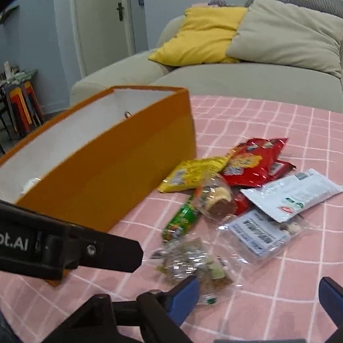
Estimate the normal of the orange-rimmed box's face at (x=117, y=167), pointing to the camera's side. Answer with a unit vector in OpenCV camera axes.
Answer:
x=0.69, y=0.26, z=-0.67
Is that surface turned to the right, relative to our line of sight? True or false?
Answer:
True.
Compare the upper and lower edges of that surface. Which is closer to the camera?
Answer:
Upper.
